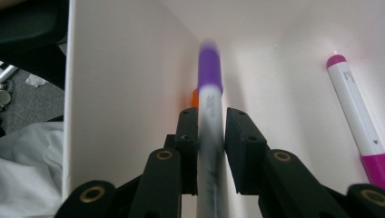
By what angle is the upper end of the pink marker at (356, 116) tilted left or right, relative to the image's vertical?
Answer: 20 degrees left
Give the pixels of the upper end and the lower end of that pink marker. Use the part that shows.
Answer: (334, 54) and (383, 188)
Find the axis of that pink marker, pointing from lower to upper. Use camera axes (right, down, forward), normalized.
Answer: x=-0.12, y=-0.96, z=0.26
